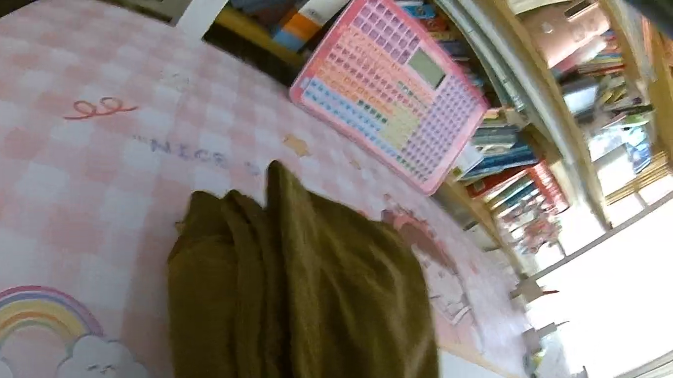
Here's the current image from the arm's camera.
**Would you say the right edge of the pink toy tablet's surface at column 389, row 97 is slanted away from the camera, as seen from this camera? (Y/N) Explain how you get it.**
Normal (right, down, forward): x=0.46, y=0.33, z=-0.82
Result: Y

